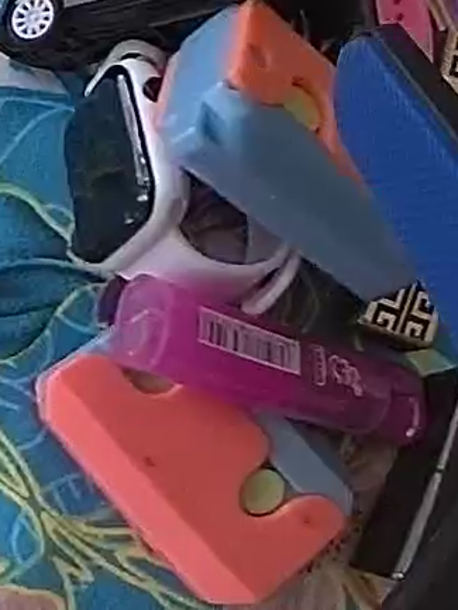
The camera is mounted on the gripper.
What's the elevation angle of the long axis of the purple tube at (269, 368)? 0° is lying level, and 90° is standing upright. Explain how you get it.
Ends: right (429, 415); left (110, 310)
Axis, left to right (right, down, forward): (0.76, 0.34, 0.55)
Up: (0.28, -0.05, -0.96)
Result: 19 degrees.
